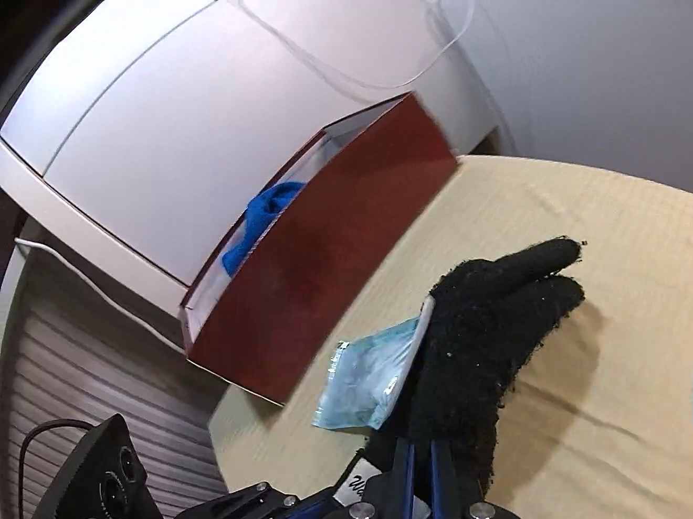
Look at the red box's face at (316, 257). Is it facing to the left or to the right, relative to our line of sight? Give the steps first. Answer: Normal (right, down, forward): [0.50, 0.13, -0.86]
Result: right
